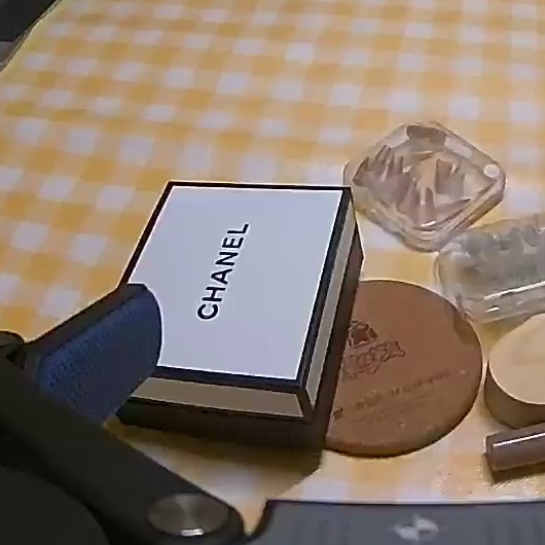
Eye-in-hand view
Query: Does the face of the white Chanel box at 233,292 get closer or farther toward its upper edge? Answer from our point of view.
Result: farther
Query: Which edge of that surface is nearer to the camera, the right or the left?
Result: the right edge
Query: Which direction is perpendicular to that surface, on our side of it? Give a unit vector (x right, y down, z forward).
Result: (-0.19, -0.67, -0.72)
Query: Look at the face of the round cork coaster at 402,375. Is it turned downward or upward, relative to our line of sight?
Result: upward
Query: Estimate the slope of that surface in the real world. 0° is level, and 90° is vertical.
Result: 2°
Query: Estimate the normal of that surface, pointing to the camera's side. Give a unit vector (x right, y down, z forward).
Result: (-0.13, -0.65, -0.75)
